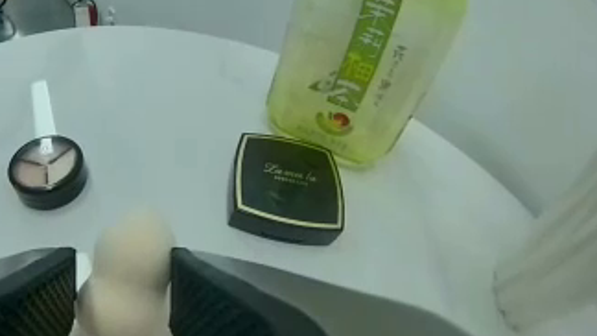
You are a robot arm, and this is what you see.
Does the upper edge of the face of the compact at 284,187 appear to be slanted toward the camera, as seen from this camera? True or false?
False

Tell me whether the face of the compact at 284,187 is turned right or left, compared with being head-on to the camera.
Right

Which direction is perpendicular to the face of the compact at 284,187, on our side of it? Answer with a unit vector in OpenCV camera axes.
x=0.35, y=-0.62, z=-0.70

